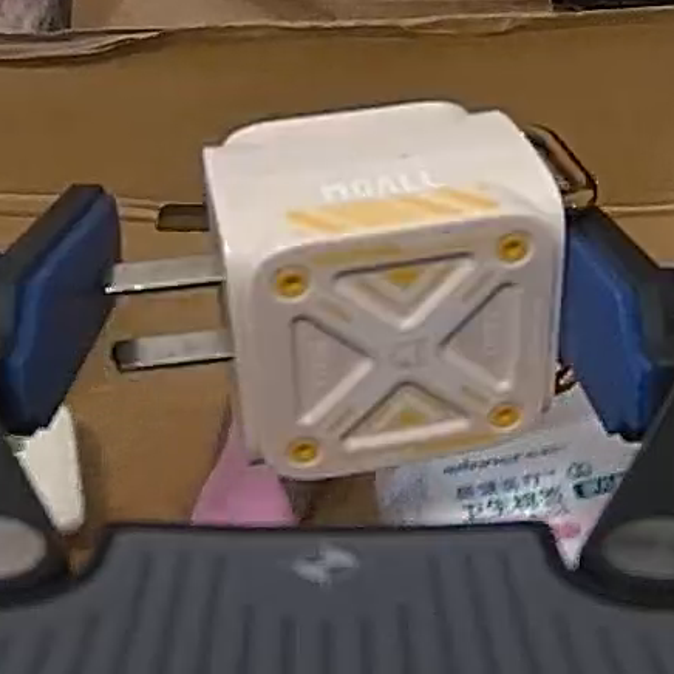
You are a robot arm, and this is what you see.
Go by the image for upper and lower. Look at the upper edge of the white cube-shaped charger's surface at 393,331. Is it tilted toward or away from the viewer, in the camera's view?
toward the viewer
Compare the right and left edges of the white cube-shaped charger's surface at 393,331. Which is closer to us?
the left edge
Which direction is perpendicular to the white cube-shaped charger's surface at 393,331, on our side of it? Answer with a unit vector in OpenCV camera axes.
(0.11, 0.51, -0.85)
